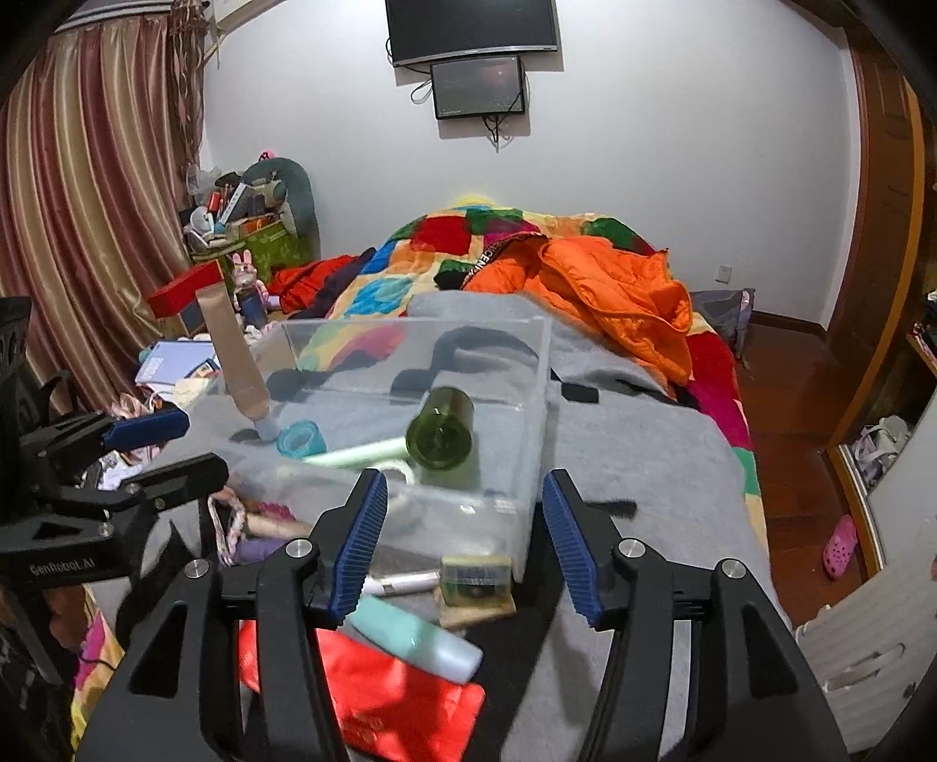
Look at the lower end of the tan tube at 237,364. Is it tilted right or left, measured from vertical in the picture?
right
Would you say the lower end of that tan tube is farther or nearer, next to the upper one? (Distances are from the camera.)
farther
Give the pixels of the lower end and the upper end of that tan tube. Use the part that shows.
273,440 and 208,285
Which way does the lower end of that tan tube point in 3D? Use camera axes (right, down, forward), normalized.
x=0.12, y=0.84, z=0.52
